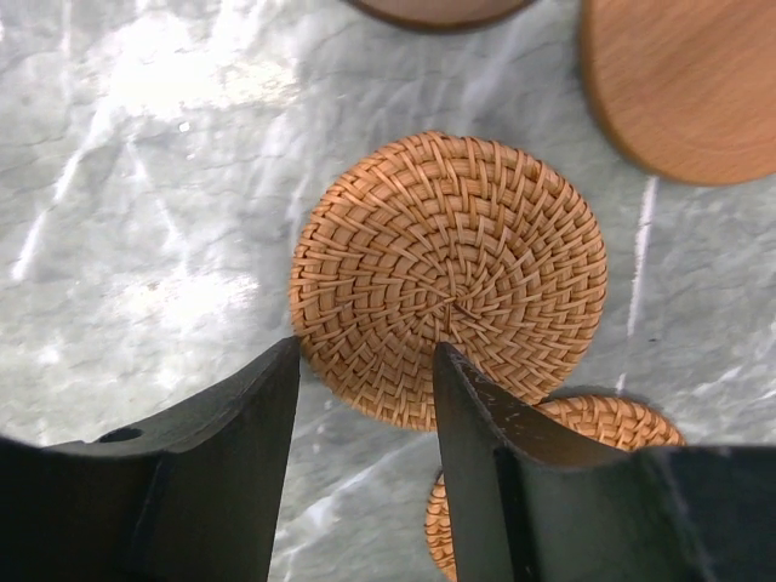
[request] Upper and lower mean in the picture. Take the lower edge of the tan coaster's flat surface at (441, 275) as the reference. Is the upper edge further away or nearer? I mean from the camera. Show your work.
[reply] Normal (right, down, forward): (0.06, 0.32, -0.94)
Result: Nearer.
